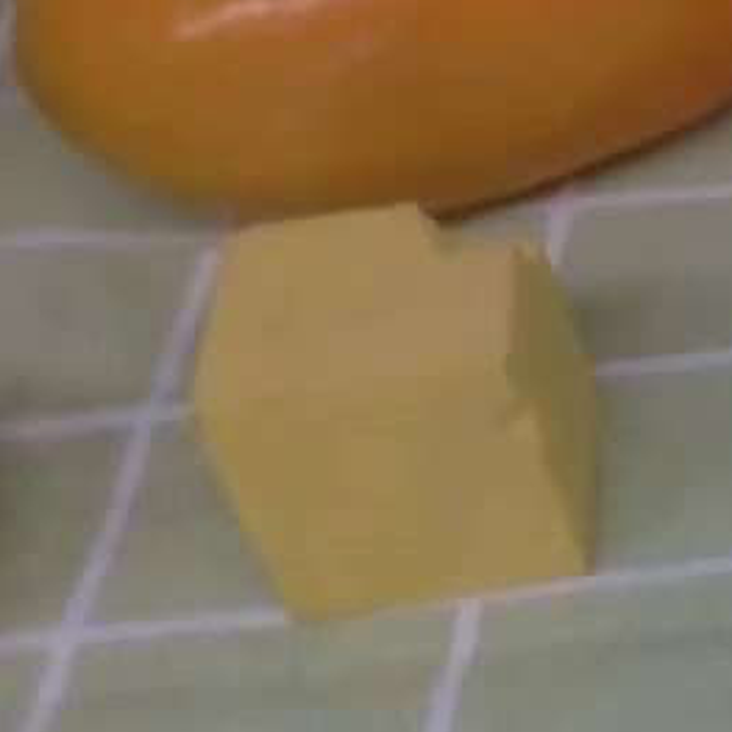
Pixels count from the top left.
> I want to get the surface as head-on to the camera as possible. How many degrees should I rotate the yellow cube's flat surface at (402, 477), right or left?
turn it right by 6°
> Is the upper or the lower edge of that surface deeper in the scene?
the lower edge
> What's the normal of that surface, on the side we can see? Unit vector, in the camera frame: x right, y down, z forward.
[-0.10, 0.63, -0.77]
